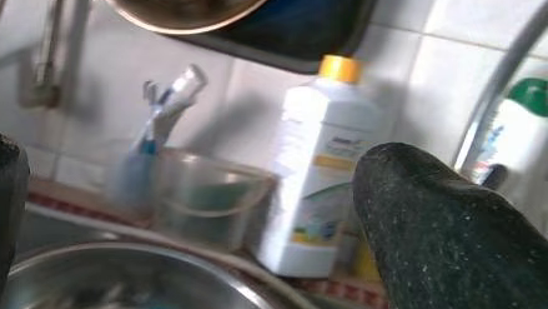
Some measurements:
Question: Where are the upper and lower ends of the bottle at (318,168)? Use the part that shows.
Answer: (342,57) and (293,279)

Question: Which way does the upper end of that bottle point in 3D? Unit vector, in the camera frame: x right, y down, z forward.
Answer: (0.21, -0.97, -0.08)

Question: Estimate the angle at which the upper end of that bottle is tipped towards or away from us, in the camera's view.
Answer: towards us by 5 degrees

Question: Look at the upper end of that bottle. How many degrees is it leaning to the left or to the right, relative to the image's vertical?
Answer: to the right by 13 degrees

